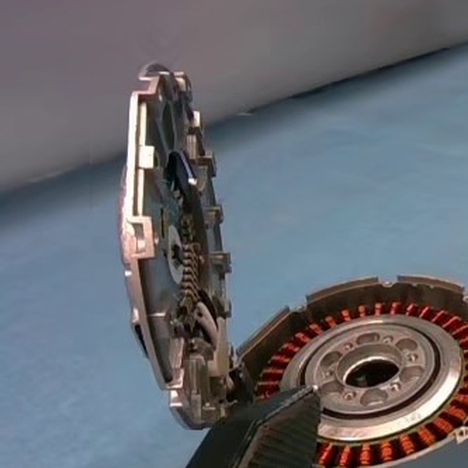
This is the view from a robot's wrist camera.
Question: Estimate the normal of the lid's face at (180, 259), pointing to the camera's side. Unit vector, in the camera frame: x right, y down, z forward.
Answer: (0.97, -0.11, -0.21)

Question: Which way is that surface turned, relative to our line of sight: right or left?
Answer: right

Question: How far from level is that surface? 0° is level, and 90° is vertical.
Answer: 87°

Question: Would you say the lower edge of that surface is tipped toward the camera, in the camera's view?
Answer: yes

